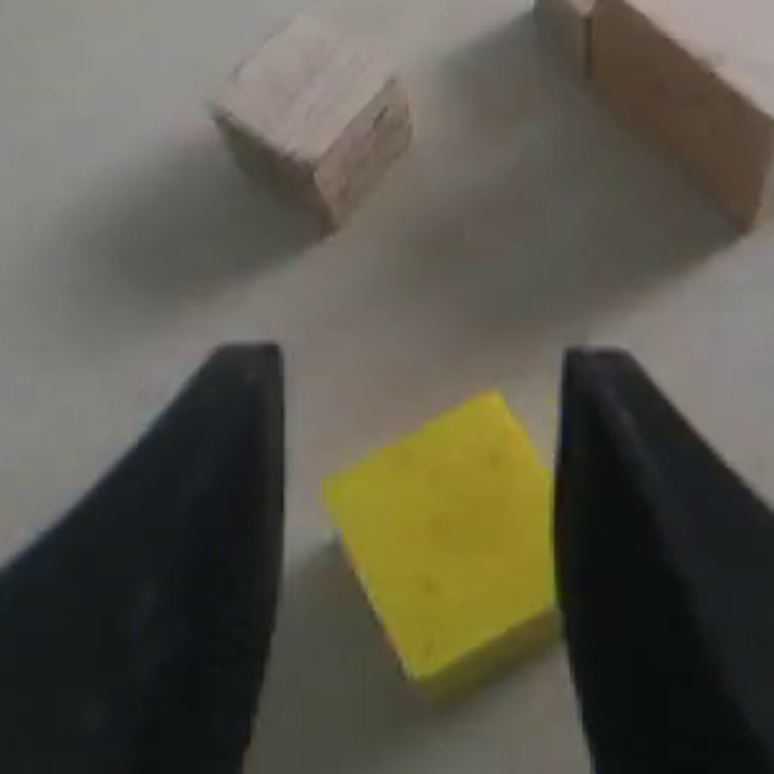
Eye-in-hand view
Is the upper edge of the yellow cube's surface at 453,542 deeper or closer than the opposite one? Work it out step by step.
Normal (right, down, forward): x=-0.14, y=-0.32, z=-0.94
Result: Deeper
